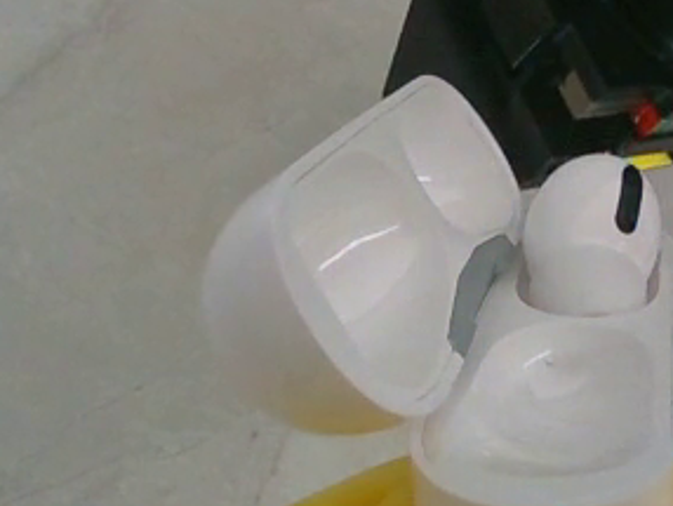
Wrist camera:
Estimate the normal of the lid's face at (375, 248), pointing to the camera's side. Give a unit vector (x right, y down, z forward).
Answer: [0.41, -0.46, -0.79]
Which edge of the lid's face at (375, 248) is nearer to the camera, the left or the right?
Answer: left
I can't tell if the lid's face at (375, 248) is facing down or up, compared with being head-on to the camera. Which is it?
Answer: up
